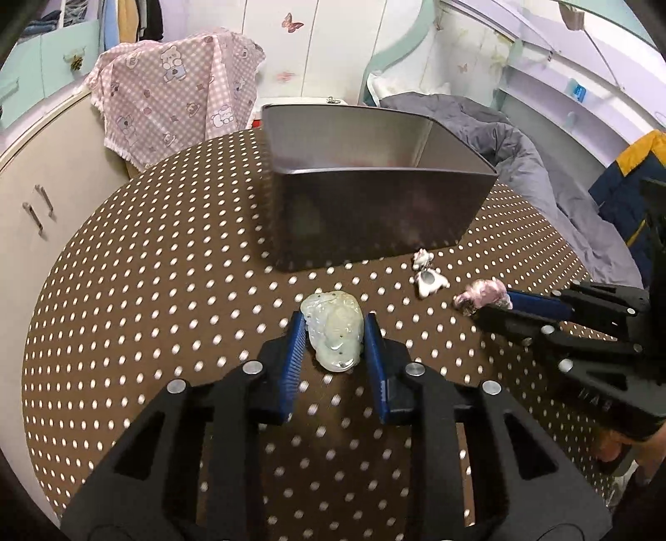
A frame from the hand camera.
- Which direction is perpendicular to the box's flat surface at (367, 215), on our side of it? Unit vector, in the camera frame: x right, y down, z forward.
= x=0.28, y=0.79, z=-0.55
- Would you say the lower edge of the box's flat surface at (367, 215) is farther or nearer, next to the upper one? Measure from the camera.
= farther
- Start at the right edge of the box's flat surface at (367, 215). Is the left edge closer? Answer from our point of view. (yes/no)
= yes
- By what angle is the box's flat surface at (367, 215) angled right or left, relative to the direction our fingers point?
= 20 degrees right
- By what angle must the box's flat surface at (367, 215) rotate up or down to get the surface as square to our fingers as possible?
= turn it 37 degrees up
